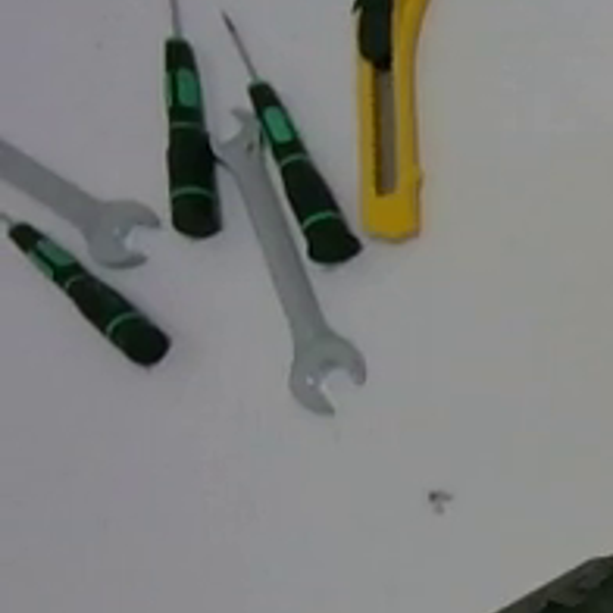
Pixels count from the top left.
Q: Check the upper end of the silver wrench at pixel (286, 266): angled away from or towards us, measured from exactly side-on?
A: away
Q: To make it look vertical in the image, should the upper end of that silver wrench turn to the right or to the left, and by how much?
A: turn it 21 degrees right
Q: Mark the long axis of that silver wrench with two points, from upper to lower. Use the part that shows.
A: (226, 112) and (341, 410)
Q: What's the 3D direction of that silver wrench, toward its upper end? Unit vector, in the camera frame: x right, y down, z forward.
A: (-0.26, -0.79, 0.55)
